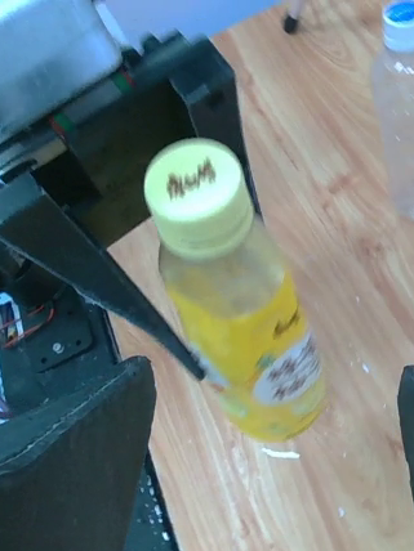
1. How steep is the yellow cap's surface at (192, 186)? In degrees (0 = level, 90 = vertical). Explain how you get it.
Normal (right, down, forward): (-0.21, -0.43, -0.88)
Up: (-0.34, -0.47, -0.81)
Result: 9°.
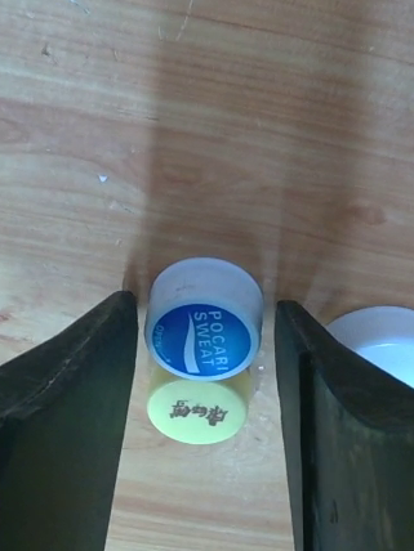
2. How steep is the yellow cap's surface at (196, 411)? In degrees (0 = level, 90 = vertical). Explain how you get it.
Normal (right, down, forward): (-0.04, 0.58, -0.82)
Up: (-0.08, 0.59, -0.80)
Result: 3°.
